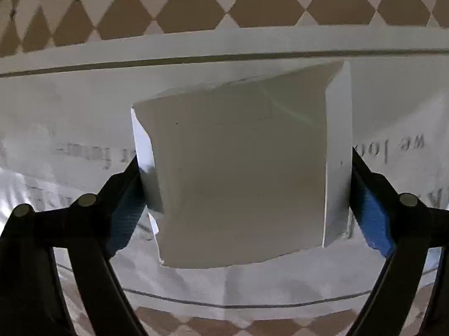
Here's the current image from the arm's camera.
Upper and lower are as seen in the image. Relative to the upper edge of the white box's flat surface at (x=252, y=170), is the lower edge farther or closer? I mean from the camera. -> Farther.
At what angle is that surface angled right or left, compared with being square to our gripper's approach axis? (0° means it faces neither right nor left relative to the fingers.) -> 0 degrees.
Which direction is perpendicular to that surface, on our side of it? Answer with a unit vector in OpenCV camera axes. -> (-0.07, 0.29, -0.95)
